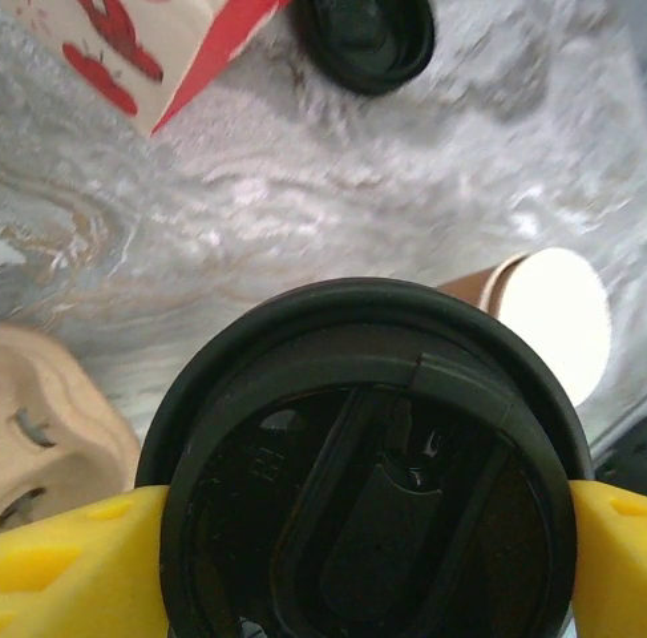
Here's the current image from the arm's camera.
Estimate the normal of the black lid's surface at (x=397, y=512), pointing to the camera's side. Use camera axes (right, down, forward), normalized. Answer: [-0.03, 0.10, -0.99]
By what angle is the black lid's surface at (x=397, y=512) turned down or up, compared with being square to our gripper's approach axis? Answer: up by 20 degrees
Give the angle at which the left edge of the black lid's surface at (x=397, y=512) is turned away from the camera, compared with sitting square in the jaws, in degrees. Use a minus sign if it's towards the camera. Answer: -3
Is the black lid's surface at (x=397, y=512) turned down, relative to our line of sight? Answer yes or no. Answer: yes
